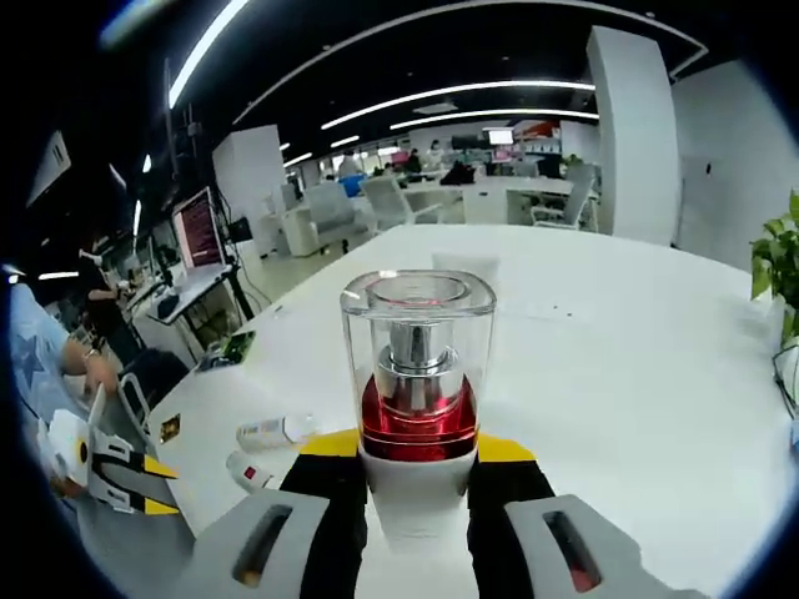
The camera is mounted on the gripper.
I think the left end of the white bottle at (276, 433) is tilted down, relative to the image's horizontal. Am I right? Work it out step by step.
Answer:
Ends: left (237, 440); right (315, 424)
Result: yes
